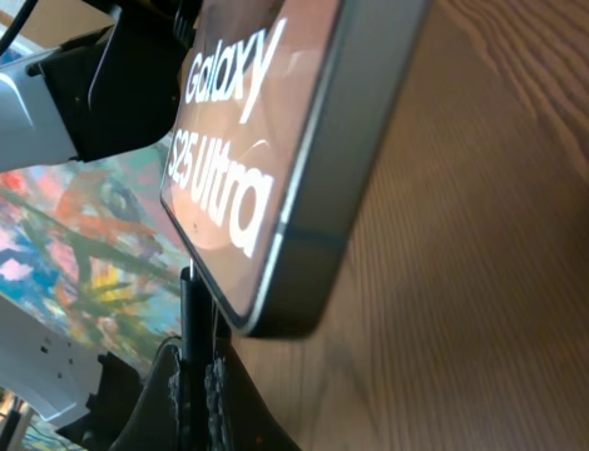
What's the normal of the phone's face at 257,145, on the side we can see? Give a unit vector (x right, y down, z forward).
x=-0.86, y=-0.18, z=-0.48
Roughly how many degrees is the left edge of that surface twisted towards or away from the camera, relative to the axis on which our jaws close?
72 degrees away.
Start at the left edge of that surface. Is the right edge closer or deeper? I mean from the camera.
Closer.
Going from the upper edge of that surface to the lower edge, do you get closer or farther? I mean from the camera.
Closer.
